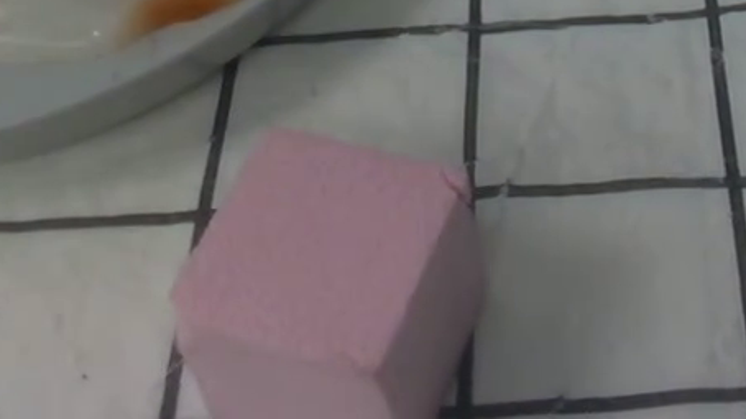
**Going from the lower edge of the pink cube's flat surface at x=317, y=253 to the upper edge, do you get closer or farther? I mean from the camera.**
Farther.

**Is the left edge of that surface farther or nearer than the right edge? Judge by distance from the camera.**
Farther.

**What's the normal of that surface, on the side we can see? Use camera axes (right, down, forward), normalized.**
(-0.17, -0.51, -0.84)

